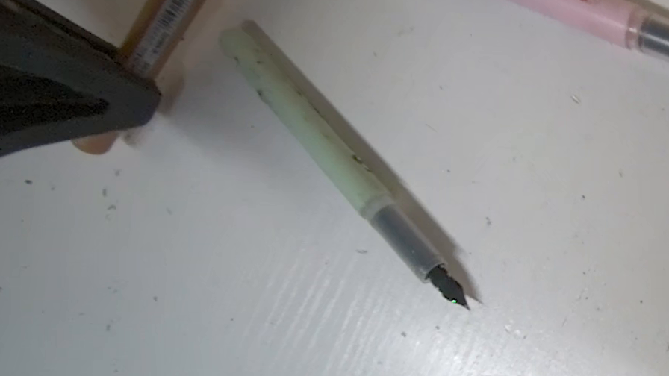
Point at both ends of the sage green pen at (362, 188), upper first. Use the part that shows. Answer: (228, 30) and (464, 308)
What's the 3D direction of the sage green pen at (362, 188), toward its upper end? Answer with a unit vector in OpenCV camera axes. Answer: (-0.50, -0.67, 0.55)
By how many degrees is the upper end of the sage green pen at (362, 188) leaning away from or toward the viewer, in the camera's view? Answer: away by 35 degrees
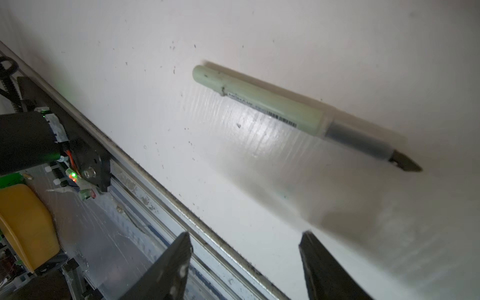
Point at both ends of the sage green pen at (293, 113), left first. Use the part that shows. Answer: (193, 69) and (422, 169)
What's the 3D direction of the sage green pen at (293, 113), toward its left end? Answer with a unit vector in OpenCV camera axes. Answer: (-0.84, -0.44, 0.30)
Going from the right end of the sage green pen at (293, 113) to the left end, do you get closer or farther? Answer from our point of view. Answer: farther
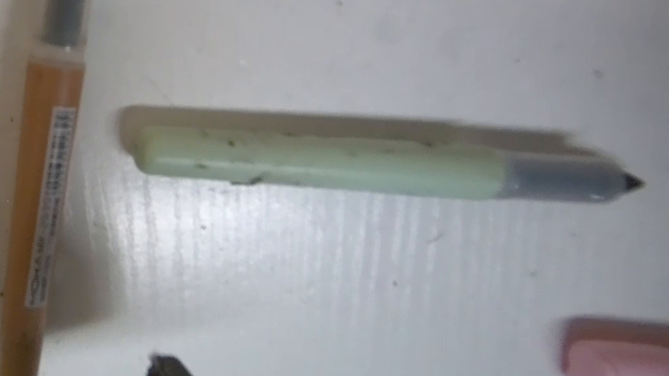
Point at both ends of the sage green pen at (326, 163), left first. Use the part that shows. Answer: (135, 150) and (643, 185)
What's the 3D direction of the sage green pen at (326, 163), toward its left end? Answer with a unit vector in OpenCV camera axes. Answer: (-0.80, -0.03, -0.60)
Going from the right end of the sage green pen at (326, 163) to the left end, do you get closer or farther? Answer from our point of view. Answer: closer
